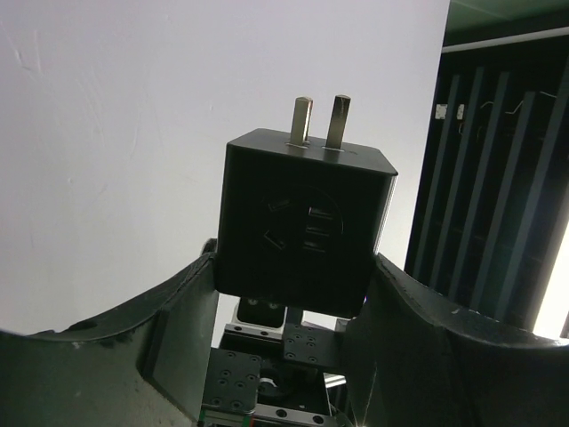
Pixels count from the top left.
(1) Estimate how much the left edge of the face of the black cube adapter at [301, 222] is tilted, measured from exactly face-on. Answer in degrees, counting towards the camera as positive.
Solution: -4
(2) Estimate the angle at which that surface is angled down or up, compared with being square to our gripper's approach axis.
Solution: Up by 34 deg
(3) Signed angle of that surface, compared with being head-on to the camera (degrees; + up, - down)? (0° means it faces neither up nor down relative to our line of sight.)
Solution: -17
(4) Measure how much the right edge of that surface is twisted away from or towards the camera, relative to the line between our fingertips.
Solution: Towards by 5 deg
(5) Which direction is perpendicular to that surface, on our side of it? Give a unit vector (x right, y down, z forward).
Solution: [-0.11, 0.27, -0.96]
